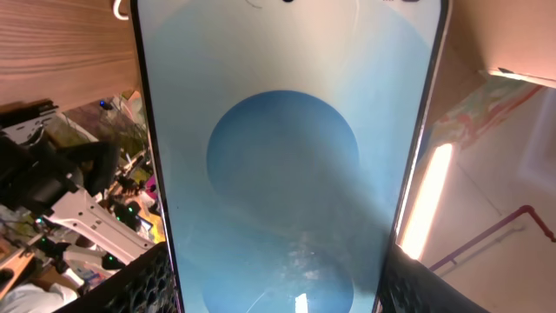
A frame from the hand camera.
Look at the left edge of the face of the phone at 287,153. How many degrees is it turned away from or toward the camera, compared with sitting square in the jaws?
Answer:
Away by 1 deg
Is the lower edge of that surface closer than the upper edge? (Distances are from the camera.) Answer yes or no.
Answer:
No
